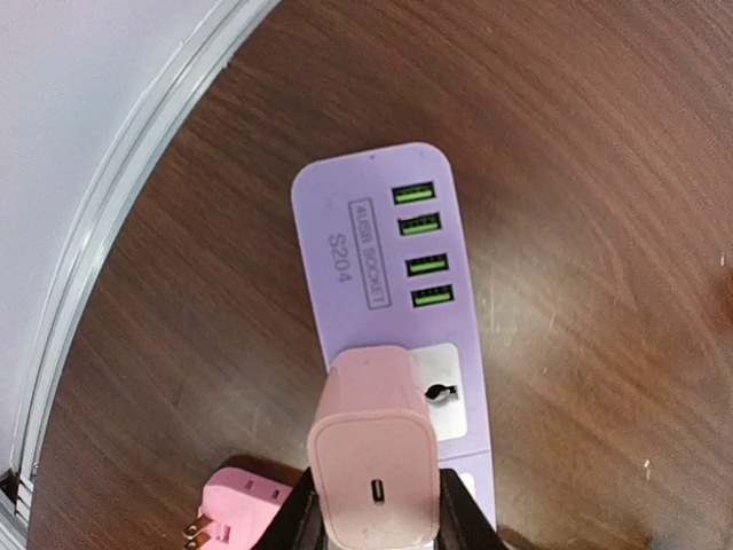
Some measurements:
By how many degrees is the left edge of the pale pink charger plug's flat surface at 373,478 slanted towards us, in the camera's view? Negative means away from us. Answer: 0
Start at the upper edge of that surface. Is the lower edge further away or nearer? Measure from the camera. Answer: Further away
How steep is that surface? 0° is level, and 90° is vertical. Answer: 4 degrees
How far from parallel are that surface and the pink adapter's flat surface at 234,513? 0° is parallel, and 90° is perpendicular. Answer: 3 degrees
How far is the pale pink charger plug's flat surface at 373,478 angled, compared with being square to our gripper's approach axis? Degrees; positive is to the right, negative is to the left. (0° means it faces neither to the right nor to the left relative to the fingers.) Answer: 1
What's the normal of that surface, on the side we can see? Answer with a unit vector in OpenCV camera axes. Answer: (-0.01, 0.09, -1.00)
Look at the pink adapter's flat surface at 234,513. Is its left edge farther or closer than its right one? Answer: Farther
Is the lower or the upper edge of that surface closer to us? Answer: The upper edge
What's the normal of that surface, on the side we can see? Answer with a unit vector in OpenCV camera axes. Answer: (-0.07, 0.10, -0.99)
